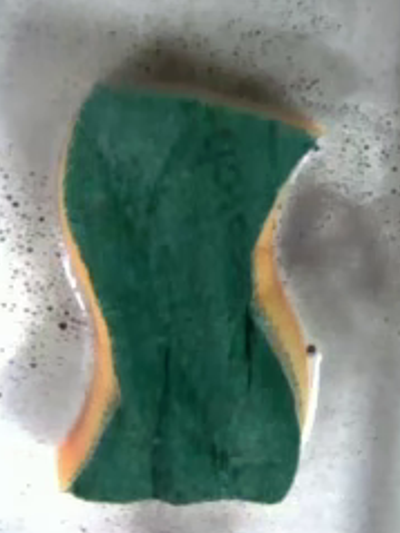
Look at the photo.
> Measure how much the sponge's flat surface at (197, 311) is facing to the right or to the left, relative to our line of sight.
6 degrees to the right
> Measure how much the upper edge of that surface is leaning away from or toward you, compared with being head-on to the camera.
16 degrees toward me
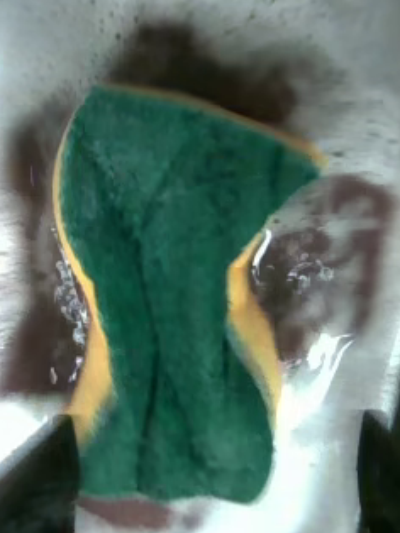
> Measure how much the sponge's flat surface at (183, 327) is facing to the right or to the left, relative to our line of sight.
3 degrees to the left
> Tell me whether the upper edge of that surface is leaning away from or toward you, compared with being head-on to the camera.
toward me
